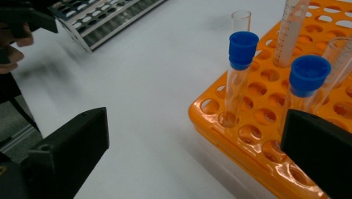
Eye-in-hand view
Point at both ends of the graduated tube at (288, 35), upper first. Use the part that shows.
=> (298, 0) and (280, 66)
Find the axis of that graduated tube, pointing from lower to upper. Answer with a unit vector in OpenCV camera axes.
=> x=-0.26, y=-0.58, z=-0.78
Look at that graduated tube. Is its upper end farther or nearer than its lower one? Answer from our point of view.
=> Nearer.
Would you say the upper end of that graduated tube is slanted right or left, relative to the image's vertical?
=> Right.
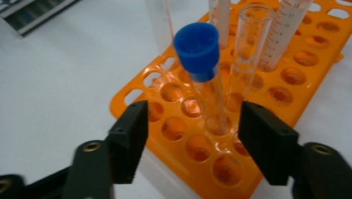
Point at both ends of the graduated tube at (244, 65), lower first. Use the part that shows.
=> (230, 117) and (259, 5)
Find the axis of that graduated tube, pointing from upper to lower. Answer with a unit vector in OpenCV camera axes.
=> x=0.12, y=0.56, z=0.82
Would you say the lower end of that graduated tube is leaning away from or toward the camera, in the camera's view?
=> Away from the camera.
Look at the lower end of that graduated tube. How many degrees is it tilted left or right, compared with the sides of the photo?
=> Left by 14 deg.
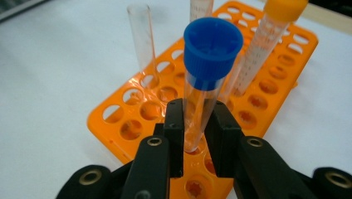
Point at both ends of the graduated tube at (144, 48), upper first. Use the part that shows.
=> (138, 4) and (150, 88)
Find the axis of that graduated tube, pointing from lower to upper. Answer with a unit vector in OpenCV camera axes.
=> x=0.02, y=-0.60, z=-0.80
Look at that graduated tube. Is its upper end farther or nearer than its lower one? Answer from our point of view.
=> Nearer.
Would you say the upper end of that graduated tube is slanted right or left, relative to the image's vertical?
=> Left.
